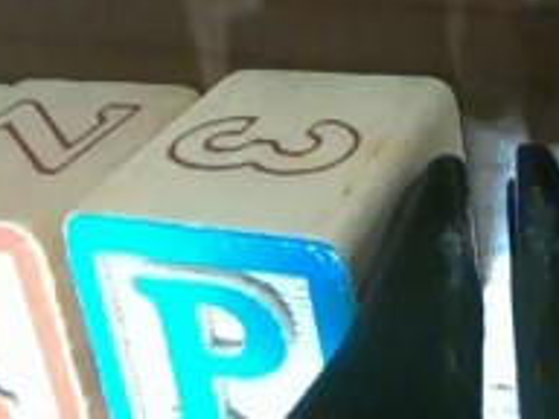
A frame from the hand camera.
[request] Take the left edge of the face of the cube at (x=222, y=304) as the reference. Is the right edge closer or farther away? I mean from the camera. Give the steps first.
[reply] Normal (right, down, forward): [-0.41, 0.54, -0.74]
Result: Closer.
